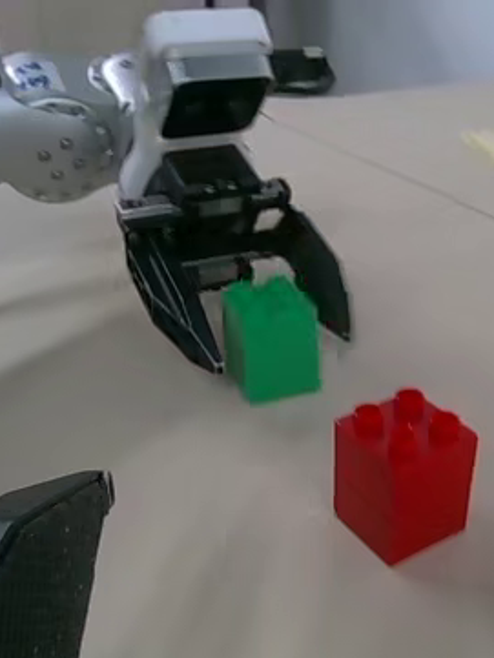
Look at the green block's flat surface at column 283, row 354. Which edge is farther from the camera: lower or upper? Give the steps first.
Normal (right, down, forward): [0.31, 0.40, -0.86]
Result: Lower.

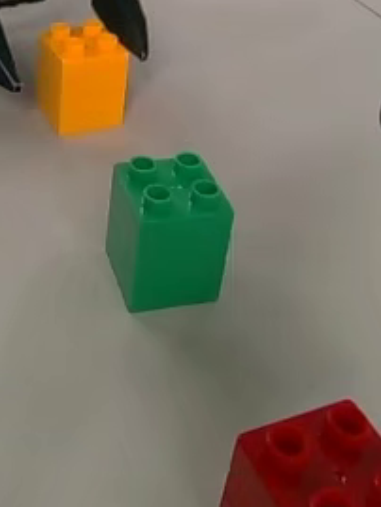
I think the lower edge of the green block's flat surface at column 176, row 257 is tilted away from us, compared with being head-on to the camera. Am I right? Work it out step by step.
Normal (right, down, forward): [0.32, 0.60, -0.73]
Result: Yes.

